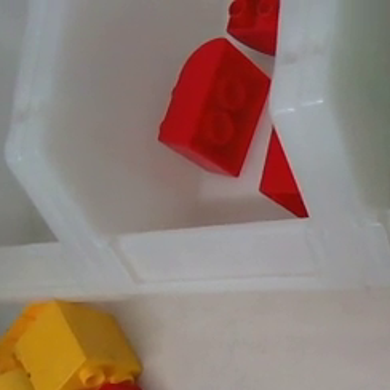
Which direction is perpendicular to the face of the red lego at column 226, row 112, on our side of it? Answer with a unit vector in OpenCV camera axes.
(0.62, 0.11, -0.77)

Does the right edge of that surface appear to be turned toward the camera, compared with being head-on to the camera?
Nope

